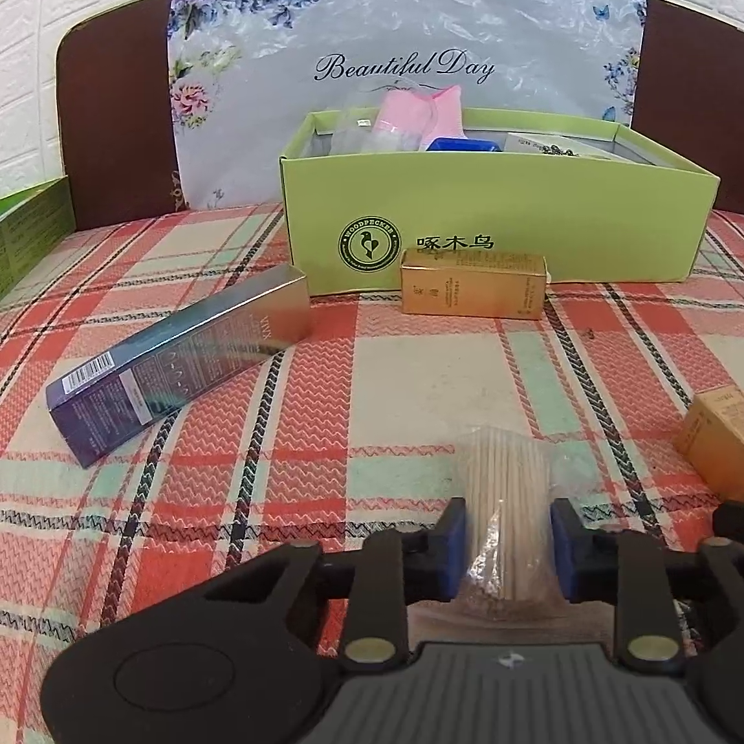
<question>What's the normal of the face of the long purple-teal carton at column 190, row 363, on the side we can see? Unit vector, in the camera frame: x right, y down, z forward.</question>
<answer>(0.64, 0.45, -0.63)</answer>
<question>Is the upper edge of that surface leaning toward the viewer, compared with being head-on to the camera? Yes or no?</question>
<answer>Yes</answer>
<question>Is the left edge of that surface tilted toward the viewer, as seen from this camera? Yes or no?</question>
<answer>Yes</answer>
